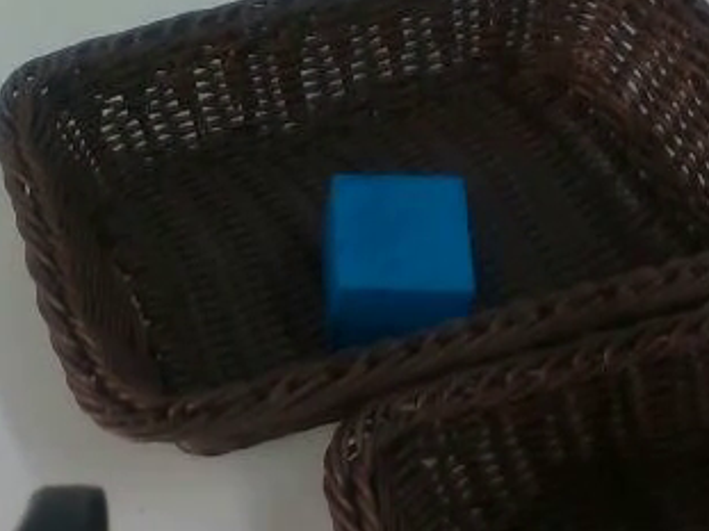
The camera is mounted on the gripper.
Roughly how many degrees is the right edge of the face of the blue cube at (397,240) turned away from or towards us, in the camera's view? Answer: 6° away
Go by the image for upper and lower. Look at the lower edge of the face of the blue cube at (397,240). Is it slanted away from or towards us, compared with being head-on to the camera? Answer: towards
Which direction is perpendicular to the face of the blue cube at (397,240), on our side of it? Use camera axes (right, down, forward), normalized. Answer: x=0.07, y=-0.54, z=-0.84
